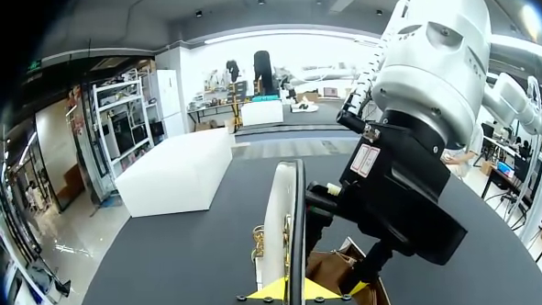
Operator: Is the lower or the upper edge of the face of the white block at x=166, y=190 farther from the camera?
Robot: the lower edge
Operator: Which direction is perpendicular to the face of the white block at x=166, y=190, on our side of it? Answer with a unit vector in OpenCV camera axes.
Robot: x=0.00, y=0.29, z=-0.96
